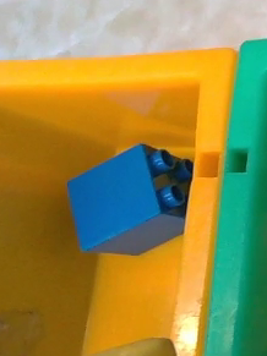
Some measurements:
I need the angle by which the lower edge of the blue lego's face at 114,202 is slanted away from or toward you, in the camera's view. toward me by 11 degrees
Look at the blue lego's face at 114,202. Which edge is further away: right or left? the left edge
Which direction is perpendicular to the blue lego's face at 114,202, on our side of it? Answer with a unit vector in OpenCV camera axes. (-0.63, -0.19, -0.75)
